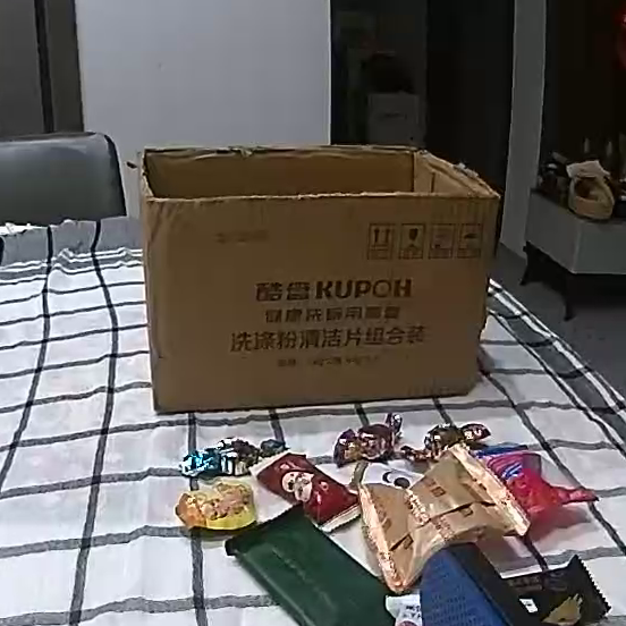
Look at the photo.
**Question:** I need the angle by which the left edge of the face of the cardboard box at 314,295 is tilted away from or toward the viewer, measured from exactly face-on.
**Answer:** toward the viewer by 15°

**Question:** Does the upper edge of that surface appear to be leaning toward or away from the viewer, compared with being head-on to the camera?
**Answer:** toward the viewer

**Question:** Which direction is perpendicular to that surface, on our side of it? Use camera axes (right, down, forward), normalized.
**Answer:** [0.23, 0.44, -0.87]

